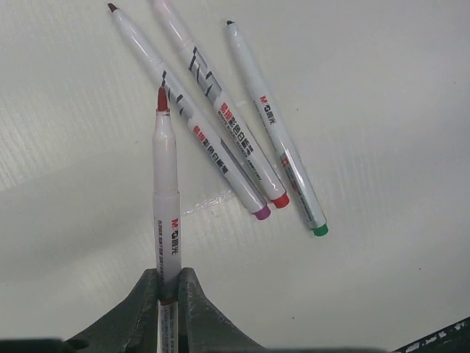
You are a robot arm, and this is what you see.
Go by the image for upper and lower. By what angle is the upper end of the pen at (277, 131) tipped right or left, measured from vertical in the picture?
Left by 24 degrees
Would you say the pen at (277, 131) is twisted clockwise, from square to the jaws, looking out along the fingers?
No
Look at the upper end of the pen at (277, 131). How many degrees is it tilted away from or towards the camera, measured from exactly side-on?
Towards the camera by 16 degrees
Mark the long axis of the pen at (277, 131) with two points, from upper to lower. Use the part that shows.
(227, 21) and (324, 235)
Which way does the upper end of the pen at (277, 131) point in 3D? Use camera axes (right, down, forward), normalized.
[-0.44, -0.84, -0.30]
